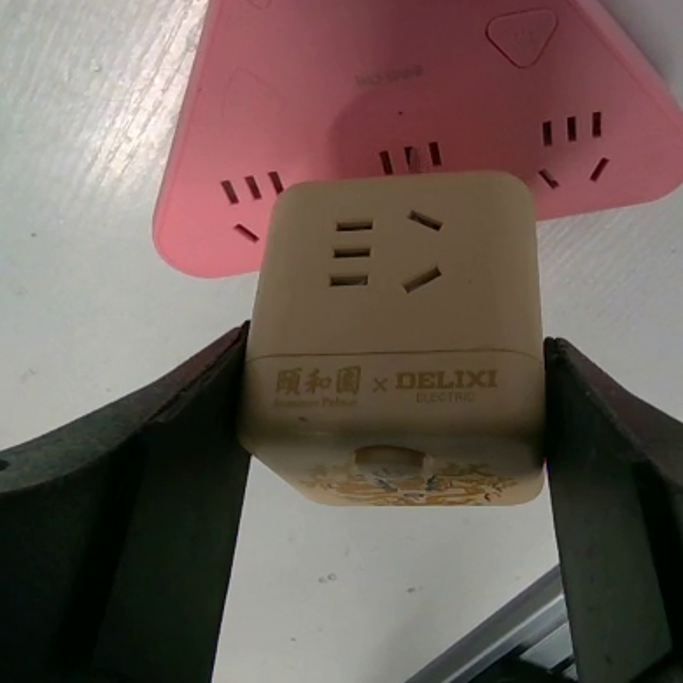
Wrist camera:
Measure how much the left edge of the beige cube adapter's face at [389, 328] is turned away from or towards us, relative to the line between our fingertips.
6 degrees away

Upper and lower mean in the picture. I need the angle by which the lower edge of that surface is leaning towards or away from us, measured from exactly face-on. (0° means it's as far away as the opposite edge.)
27 degrees towards

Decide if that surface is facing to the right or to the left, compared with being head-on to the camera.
left

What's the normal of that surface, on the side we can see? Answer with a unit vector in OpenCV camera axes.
(-0.21, -0.44, -0.87)

